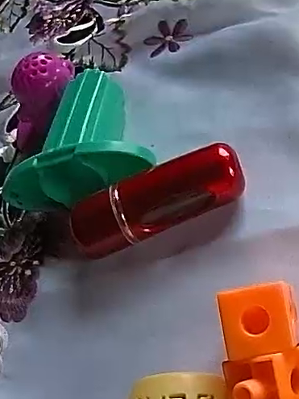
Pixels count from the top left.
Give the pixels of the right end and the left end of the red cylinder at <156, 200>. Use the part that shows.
<240, 165> and <73, 240>
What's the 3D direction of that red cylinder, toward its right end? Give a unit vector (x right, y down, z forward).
[0.91, -0.38, -0.17]
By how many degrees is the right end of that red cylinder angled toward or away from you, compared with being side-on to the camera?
10 degrees toward
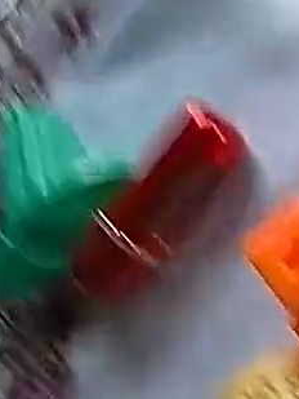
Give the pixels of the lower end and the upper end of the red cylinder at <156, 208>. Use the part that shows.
<86, 298> and <225, 119>
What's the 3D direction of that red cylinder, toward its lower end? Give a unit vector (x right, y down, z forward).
[-0.60, 0.77, 0.20]
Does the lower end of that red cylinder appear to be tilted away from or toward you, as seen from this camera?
away
